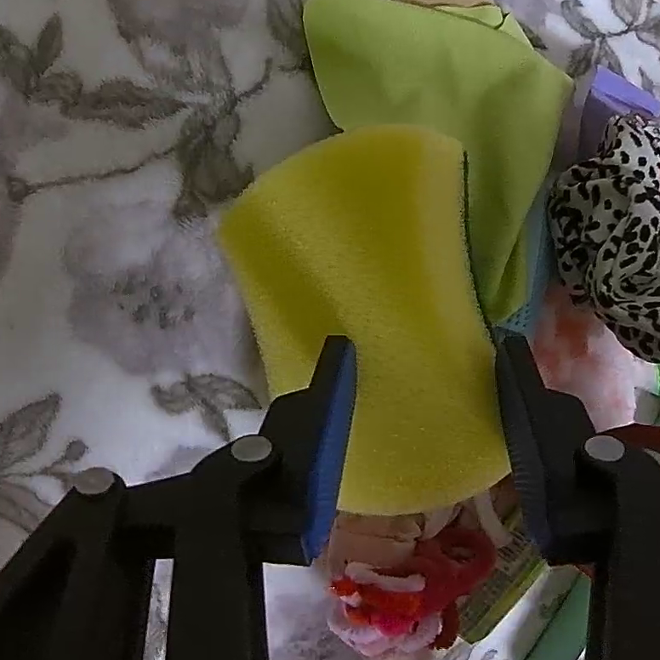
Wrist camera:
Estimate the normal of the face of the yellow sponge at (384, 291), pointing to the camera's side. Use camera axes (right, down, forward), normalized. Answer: (-0.31, 0.01, -0.95)
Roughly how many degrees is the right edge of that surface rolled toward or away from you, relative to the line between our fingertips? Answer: toward by 9 deg
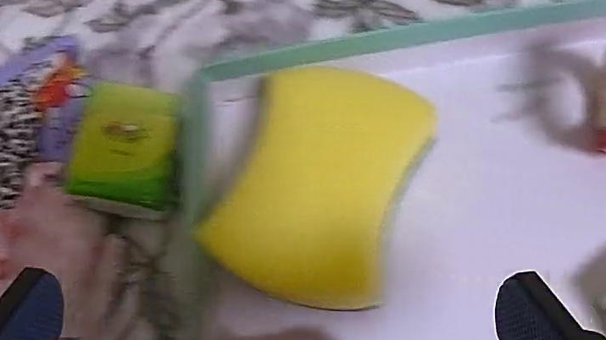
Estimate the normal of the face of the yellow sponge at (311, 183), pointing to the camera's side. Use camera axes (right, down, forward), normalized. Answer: (-0.21, -0.41, -0.89)
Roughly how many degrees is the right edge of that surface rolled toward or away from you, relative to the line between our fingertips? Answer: toward by 15 deg
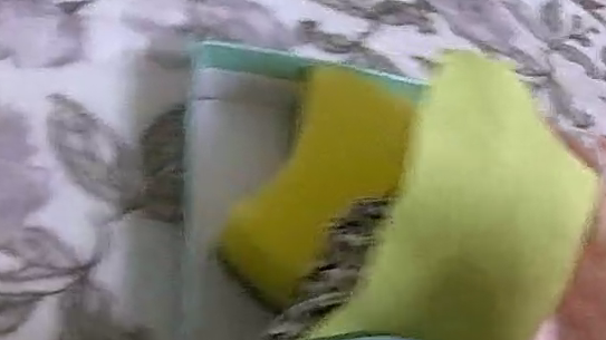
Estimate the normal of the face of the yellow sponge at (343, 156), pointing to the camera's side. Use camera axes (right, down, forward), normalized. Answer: (0.29, -0.59, -0.76)
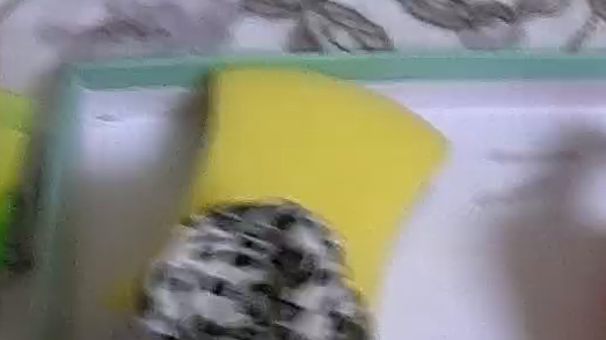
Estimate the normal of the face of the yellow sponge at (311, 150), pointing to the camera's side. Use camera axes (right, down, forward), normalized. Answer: (0.07, -0.44, -0.89)
